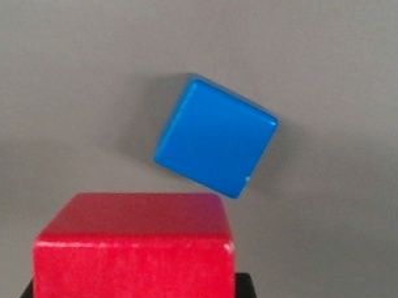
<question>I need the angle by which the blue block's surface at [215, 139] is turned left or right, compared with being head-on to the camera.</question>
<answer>4° right</answer>
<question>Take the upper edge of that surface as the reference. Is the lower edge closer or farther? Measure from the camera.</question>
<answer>Farther</answer>
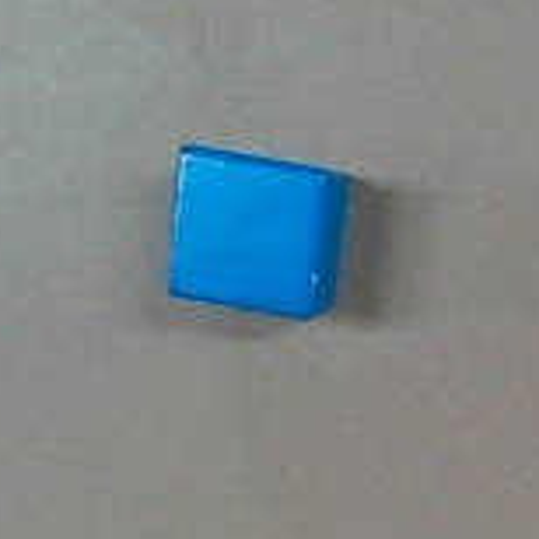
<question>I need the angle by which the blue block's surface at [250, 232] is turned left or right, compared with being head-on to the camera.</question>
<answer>13° left</answer>
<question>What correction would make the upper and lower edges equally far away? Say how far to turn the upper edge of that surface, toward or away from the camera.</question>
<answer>Turn it 1° away from the camera</answer>
